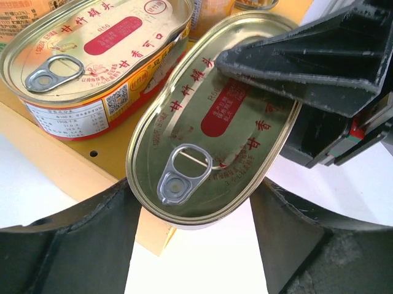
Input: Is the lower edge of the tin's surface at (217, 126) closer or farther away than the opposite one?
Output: closer
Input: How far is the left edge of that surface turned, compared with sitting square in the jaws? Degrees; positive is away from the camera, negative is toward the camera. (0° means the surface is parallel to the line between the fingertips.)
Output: -2
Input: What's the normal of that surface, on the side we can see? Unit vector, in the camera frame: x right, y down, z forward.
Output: x=0.03, y=-0.36, z=-0.93
